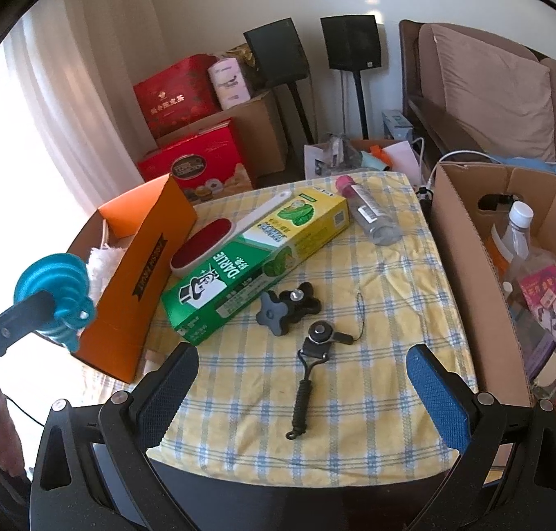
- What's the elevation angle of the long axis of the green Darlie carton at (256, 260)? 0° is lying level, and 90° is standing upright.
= 1°
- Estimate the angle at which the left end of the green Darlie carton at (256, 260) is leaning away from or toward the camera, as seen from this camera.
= toward by 12°
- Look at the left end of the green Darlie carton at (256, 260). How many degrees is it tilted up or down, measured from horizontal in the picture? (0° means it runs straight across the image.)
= down by 39°
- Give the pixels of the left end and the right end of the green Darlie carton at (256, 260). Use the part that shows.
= (174, 329) and (341, 194)
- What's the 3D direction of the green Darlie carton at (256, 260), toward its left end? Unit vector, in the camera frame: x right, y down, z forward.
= (-0.75, 0.62, -0.22)
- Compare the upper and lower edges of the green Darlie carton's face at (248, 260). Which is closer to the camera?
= lower
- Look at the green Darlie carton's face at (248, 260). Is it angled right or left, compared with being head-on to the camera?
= left
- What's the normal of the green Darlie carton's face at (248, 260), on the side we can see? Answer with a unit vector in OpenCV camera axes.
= (-0.29, -0.63, -0.72)
